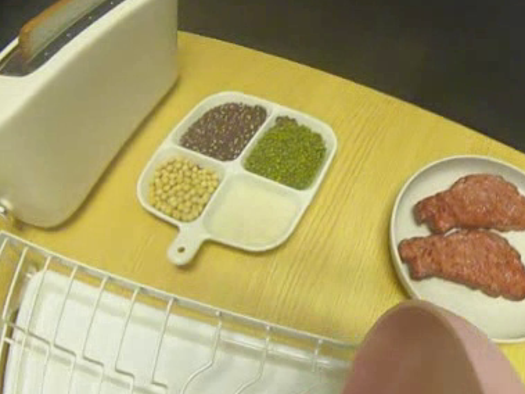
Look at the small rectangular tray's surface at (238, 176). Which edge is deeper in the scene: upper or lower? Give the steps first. Normal (right, down, forward): x=0.03, y=-0.52, z=-0.85
Result: upper
